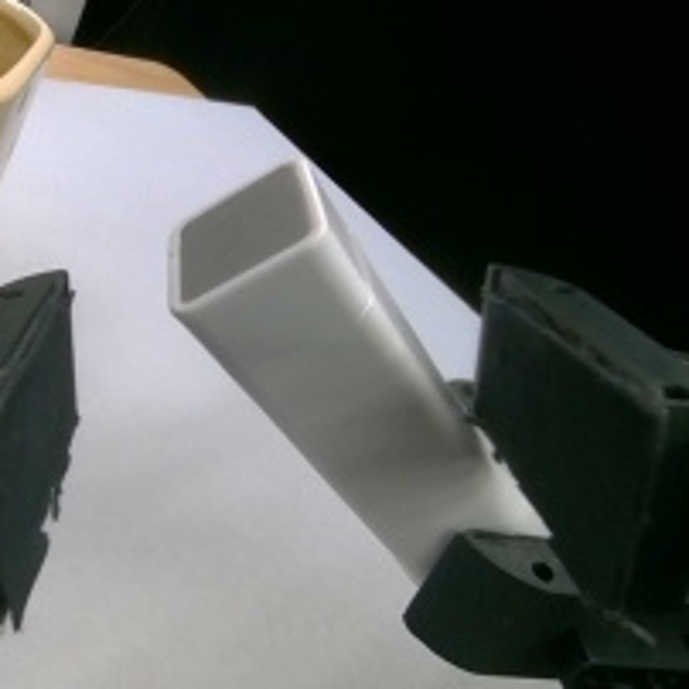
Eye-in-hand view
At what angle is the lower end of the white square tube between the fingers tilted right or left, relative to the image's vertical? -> right by 37°
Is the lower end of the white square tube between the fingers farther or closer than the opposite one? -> farther
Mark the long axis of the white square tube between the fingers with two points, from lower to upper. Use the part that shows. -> <486, 568> and <210, 204>
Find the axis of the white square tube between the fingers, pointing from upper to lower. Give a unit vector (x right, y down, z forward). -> [0.46, 0.65, 0.61]
